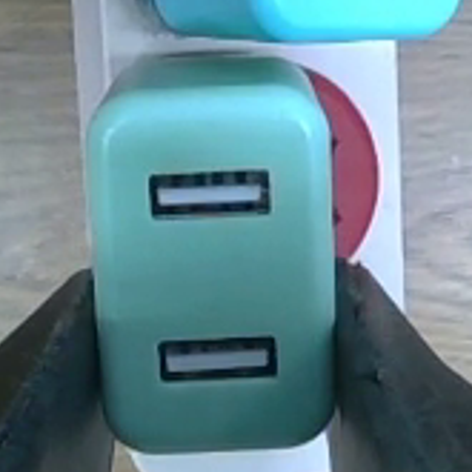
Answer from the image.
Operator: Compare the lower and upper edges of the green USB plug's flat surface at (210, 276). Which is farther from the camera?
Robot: The lower edge.
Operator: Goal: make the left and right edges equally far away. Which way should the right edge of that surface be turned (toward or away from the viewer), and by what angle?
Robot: Turn it toward the viewer by 1°.
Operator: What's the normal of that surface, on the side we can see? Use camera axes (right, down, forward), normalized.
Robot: [0.05, 0.22, -0.98]
